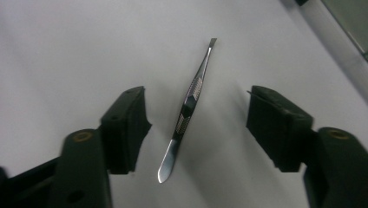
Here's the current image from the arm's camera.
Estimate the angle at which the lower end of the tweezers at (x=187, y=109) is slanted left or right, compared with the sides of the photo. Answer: 20° left
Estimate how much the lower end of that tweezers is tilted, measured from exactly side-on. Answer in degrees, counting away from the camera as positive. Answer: 2
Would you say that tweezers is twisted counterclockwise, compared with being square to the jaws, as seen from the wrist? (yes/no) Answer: no
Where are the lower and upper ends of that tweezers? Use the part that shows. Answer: (x=160, y=182) and (x=214, y=37)
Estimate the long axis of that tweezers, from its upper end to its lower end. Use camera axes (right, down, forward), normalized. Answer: [-0.35, 0.94, 0.01]
